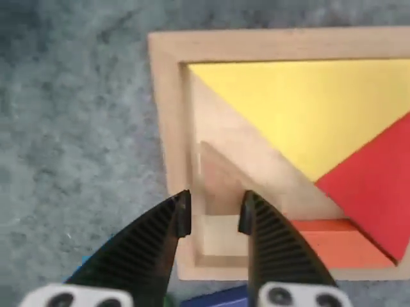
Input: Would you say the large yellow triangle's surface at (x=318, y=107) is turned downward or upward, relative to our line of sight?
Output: down
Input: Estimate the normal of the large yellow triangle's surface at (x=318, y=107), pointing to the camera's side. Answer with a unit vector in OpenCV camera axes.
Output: x=0.01, y=0.45, z=-0.89
